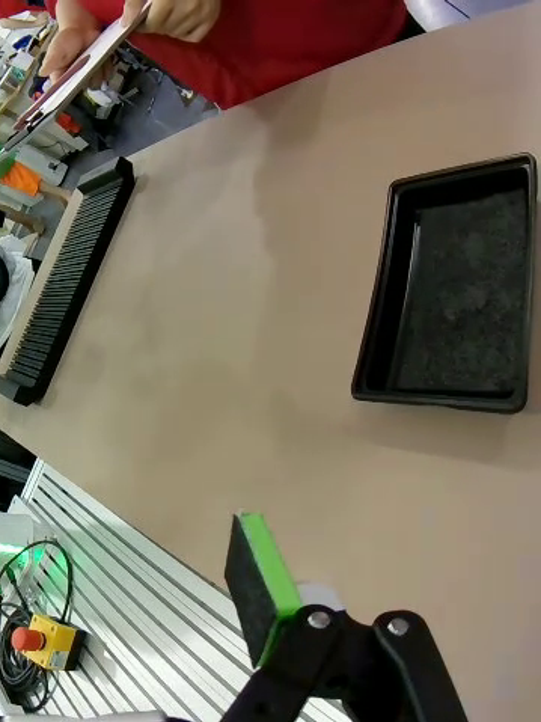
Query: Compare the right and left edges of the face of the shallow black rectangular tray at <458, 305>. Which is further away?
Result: the left edge
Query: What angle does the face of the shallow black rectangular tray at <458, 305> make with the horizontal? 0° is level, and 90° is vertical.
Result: 2°
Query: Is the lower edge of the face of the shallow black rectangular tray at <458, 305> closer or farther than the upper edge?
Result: closer
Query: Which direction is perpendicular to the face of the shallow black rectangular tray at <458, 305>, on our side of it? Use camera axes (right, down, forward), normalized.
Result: (-0.67, -0.39, -0.63)
